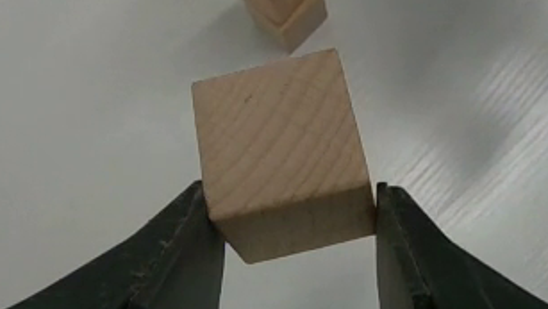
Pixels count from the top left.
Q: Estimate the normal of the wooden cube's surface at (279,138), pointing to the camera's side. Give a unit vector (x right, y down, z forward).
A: (-0.18, -0.42, -0.89)
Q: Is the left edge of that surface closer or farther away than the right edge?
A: farther away
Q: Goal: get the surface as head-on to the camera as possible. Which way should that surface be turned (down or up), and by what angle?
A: turn it down by 26 degrees
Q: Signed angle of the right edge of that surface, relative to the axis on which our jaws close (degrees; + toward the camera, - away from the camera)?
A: 6
